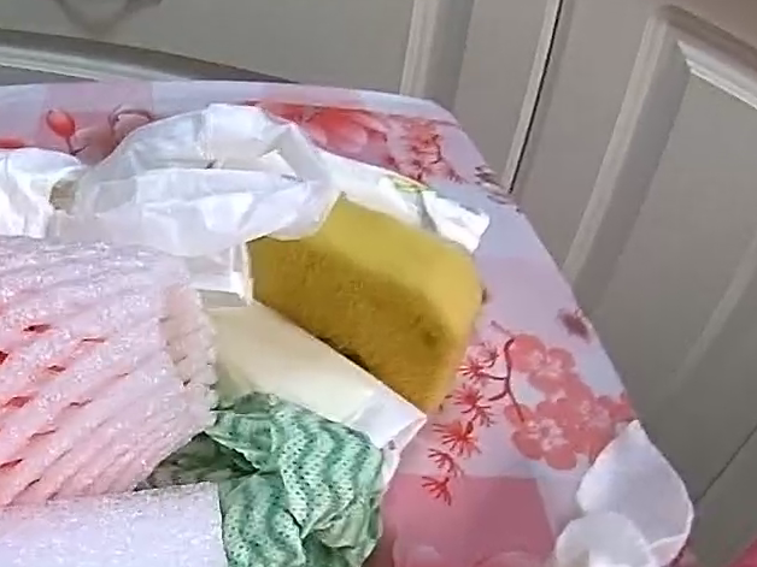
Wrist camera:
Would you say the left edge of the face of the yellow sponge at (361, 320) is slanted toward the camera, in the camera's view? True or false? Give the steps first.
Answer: Normal (right, down, forward): [-0.37, 0.40, -0.84]
Result: False
